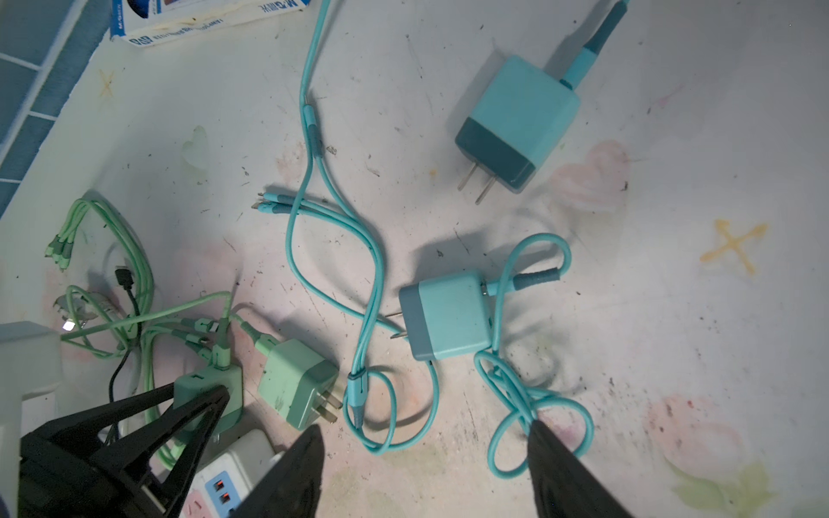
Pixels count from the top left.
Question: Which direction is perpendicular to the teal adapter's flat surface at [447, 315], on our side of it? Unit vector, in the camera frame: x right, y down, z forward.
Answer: [-0.32, 0.05, -0.95]

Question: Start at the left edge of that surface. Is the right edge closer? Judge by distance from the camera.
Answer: Yes.

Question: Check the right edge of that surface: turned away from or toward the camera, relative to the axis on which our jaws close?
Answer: Toward.

